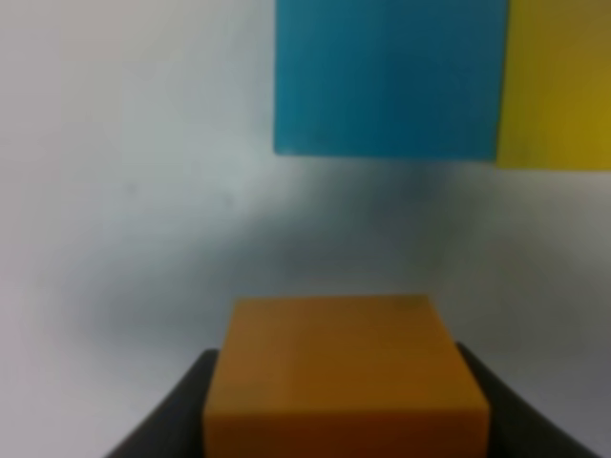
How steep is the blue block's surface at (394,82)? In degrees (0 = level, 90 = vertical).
1°

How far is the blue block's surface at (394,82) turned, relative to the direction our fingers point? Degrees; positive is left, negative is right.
5

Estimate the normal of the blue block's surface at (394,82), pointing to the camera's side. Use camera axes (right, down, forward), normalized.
[-0.05, 0.17, -0.99]

